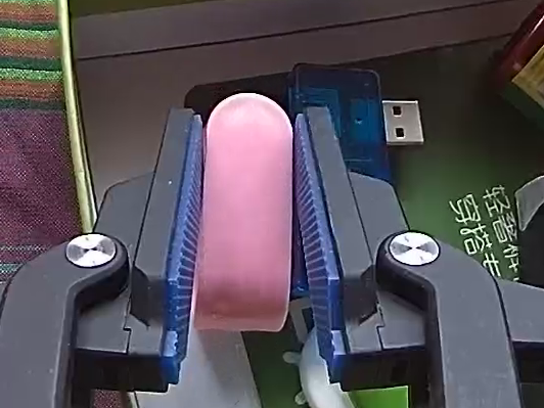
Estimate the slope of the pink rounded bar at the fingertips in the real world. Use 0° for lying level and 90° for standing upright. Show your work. Ends: lower column 239, row 331; upper column 250, row 93
Axis, upper to lower (right, down, forward): (-0.03, 0.98, -0.17)
Up: (0.22, -0.28, -0.94)
Result: 7°.
